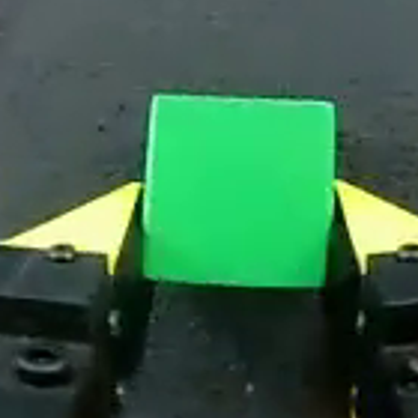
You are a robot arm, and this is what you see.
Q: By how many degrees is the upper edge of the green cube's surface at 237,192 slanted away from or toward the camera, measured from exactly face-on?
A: Toward by 1 degree
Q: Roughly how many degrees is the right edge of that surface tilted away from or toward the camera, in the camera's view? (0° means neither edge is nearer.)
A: Toward by 1 degree
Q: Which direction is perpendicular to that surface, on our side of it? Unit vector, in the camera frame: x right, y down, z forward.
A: (-0.06, 0.04, -1.00)
